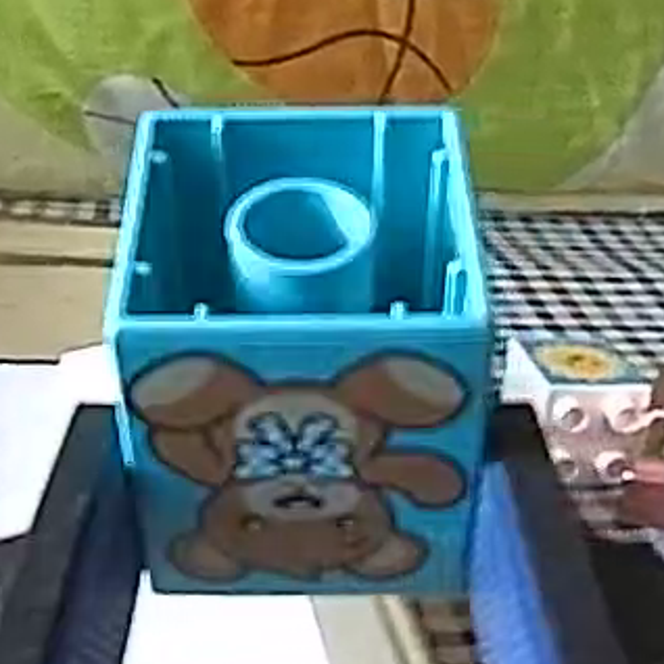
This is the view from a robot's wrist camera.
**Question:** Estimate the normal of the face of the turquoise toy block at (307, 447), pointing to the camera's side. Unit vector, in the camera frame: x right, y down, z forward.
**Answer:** x=0.02, y=0.65, z=-0.76

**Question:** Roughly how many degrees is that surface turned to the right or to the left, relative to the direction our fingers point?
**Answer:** 0 degrees

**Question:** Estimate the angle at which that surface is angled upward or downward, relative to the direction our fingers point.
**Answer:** Down by 16 degrees

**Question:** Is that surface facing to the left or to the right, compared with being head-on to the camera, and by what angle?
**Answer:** Right by 1 degree

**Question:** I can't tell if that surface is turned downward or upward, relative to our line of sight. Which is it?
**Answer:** Down

